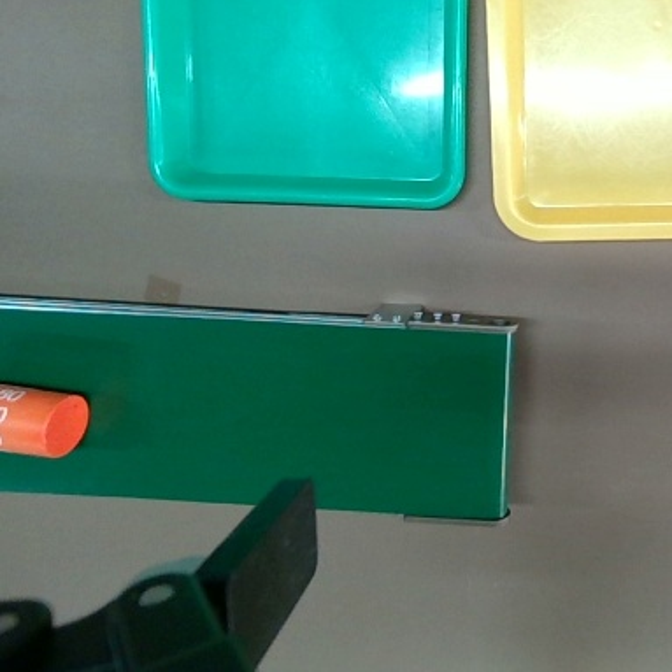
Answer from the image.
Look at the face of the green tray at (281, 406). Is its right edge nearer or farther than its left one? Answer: Nearer.
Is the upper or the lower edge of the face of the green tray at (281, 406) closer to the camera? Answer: The upper edge.
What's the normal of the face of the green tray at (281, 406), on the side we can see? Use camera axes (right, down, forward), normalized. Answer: x=-0.33, y=0.24, z=-0.91
